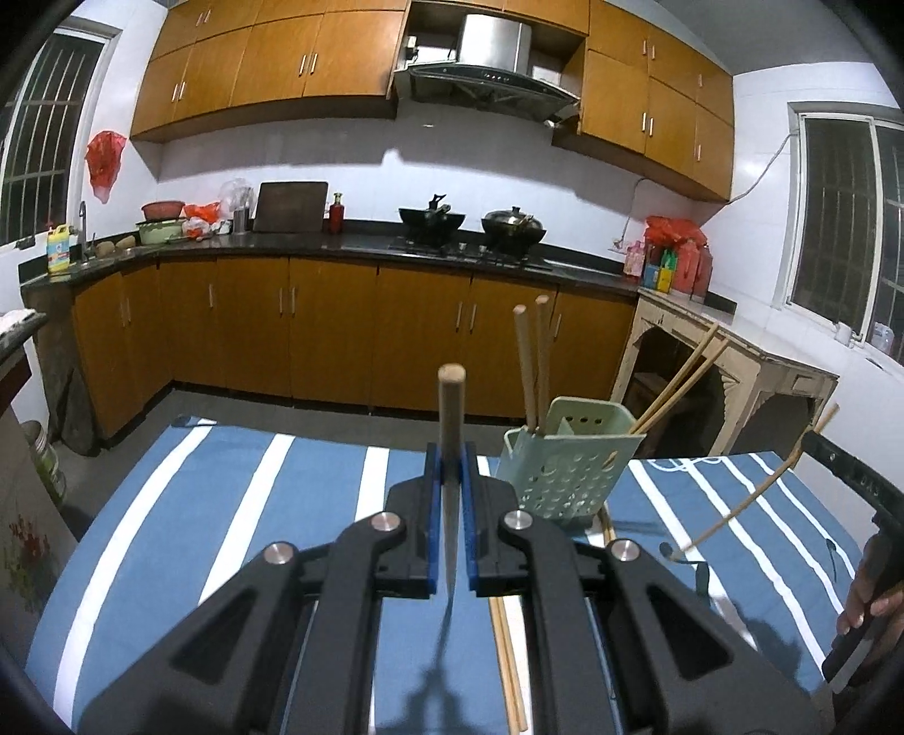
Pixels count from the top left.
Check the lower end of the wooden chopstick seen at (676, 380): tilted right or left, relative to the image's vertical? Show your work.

Ends: lower (630, 434); upper (718, 323)
Result: Left

